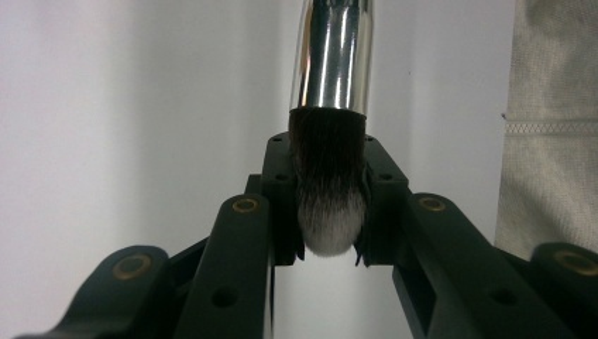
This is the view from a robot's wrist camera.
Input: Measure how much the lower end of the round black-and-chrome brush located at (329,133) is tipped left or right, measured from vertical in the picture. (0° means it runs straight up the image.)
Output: 2 degrees left.
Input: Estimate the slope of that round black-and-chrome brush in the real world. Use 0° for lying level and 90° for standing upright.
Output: 3 degrees.
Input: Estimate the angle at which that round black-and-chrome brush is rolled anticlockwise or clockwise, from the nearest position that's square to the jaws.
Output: 2 degrees clockwise.
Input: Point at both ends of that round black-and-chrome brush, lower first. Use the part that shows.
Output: (324,255) and (335,0)
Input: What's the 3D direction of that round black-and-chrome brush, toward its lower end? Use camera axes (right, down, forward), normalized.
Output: (-0.04, 1.00, 0.05)
